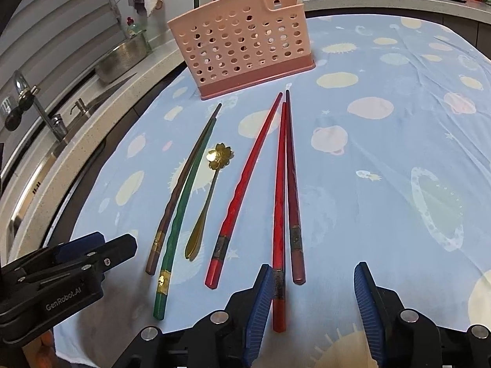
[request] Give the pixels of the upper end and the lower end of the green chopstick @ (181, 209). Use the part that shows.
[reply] (222, 104) and (157, 320)
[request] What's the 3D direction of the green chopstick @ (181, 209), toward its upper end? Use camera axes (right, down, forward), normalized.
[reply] x=0.14, y=-0.76, z=0.63
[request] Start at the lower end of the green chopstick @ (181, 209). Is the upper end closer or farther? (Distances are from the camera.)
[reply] Farther
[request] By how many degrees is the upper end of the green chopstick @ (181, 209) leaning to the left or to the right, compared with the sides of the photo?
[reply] Right by 17°
